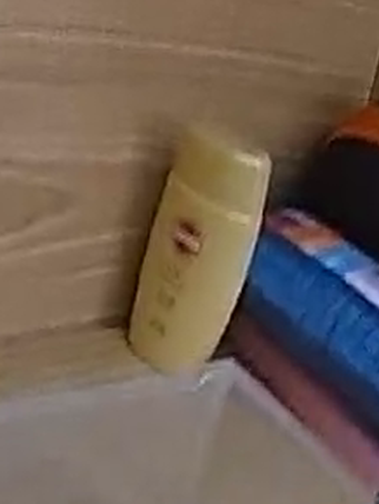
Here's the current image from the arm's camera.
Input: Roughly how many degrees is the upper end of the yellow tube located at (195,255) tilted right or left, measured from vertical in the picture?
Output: Right by 17°
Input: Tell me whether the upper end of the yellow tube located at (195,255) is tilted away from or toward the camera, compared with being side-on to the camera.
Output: Toward
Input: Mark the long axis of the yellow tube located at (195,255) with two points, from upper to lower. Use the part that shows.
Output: (228,138) and (158,372)
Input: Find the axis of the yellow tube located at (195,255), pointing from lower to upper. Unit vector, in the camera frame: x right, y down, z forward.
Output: (0.29, -0.88, -0.36)
